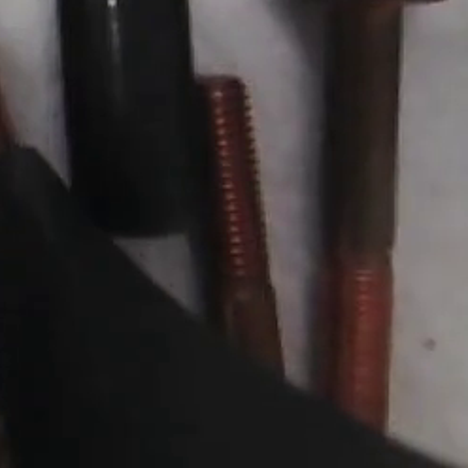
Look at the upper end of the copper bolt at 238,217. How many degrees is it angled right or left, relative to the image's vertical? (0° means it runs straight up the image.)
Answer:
6 deg left
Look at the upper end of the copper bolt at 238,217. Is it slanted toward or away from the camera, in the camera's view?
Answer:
toward
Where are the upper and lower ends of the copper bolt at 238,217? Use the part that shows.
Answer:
223,75 and 254,371
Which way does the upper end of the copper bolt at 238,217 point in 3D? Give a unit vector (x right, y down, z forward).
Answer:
x=-0.05, y=-0.94, z=-0.32
